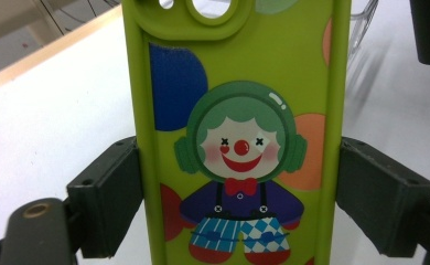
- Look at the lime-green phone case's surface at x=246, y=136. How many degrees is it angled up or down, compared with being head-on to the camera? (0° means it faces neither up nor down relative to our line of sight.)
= 10° down
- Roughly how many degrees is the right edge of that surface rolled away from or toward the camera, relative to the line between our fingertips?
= 1° toward the camera
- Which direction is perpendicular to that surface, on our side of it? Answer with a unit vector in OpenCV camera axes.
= [-0.03, 0.15, -0.99]
